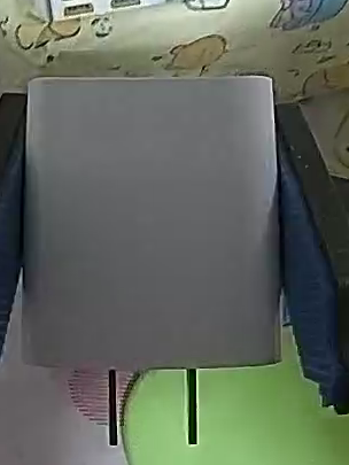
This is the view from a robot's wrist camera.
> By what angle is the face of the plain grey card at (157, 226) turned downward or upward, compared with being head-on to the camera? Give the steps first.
Normal (right, down, forward): x=0.02, y=0.00, z=-1.00
Result: 0 deg
